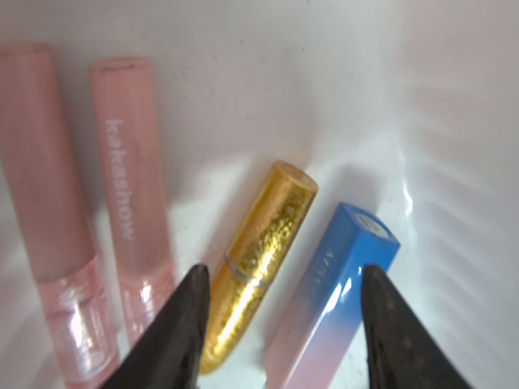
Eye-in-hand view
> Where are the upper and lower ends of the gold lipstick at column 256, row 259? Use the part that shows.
column 298, row 168 and column 202, row 374
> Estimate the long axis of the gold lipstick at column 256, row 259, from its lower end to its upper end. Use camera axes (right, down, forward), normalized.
x=0.42, y=-0.85, z=-0.32
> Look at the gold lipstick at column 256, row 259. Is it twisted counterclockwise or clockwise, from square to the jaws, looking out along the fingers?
clockwise
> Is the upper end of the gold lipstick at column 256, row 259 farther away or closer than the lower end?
closer
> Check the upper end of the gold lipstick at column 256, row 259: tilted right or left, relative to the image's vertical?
right
